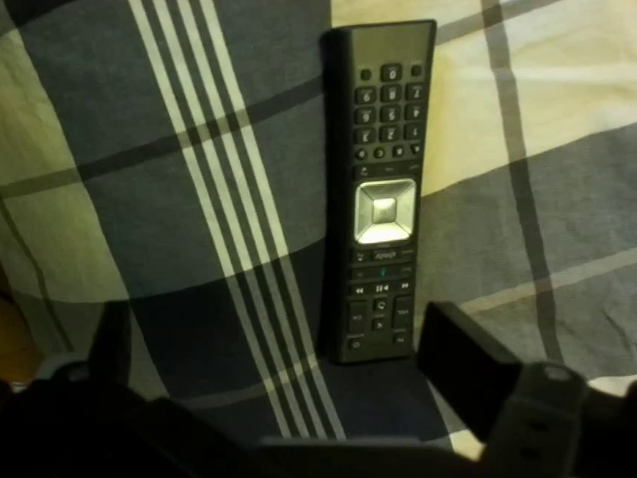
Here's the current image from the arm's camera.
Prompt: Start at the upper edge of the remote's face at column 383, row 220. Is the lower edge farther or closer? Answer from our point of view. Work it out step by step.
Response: Normal (right, down, forward): [0.31, 0.26, -0.91]
Result: Farther

